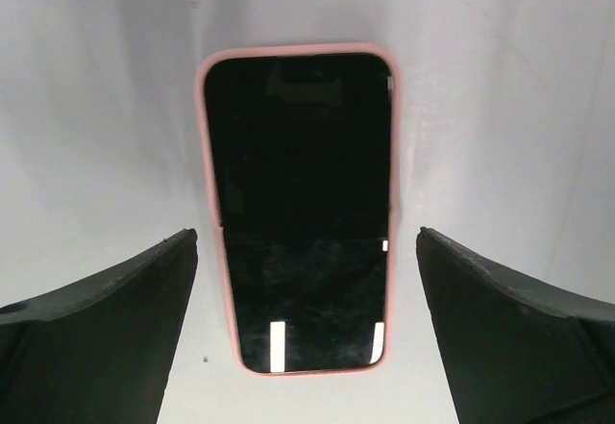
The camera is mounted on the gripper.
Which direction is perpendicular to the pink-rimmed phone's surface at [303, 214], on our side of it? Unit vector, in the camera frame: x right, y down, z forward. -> x=0.03, y=0.39, z=-0.92
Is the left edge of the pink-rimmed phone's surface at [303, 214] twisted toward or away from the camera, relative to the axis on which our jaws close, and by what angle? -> 2 degrees toward
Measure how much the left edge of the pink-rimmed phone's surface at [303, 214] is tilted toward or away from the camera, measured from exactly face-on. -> 1 degree toward
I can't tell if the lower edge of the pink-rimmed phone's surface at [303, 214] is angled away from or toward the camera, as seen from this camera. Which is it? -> away
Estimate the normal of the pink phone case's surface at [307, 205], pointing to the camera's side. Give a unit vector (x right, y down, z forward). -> x=0.03, y=0.39, z=-0.92
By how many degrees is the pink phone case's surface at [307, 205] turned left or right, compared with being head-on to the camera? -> 1 degree right
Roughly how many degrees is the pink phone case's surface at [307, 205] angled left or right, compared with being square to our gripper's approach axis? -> 2 degrees right
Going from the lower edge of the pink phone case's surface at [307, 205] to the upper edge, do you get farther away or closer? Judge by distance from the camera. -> closer
